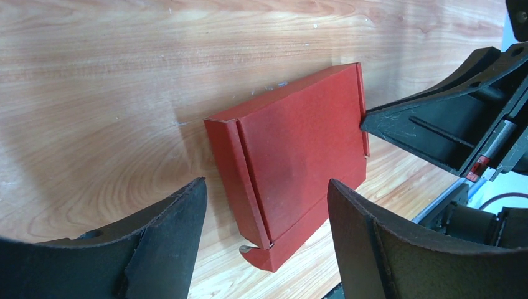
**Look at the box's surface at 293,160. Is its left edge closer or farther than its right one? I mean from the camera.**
Closer

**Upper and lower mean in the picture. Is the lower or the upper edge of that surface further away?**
The lower edge

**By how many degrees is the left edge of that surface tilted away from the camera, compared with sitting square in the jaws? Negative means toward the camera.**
-43

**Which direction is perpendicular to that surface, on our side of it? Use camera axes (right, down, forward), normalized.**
(0.67, 0.12, -0.73)

